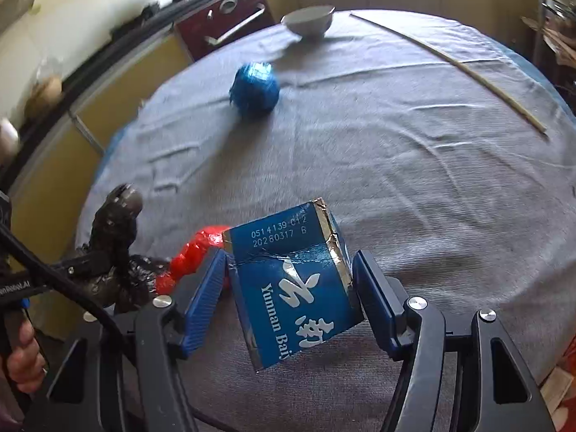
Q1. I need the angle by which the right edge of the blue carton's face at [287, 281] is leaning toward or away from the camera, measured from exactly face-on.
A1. Toward by 4°

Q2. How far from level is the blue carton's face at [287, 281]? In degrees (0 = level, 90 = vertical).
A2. 16°

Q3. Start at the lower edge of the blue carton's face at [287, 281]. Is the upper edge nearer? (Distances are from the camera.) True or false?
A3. False

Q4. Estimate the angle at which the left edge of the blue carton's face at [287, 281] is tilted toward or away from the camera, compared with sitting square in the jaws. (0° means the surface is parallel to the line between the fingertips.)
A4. Away by 4°

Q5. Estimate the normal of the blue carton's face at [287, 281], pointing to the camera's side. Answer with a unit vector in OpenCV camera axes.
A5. (-0.06, -0.39, -0.92)

